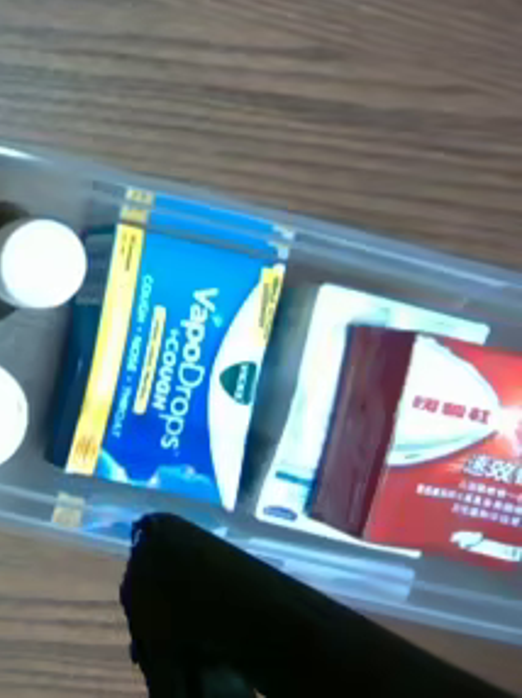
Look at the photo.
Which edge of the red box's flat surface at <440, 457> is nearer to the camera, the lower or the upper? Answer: Upper
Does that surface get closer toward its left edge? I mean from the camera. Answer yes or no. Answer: Yes
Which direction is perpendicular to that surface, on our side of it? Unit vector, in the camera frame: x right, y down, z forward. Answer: (0.59, 0.15, -0.79)
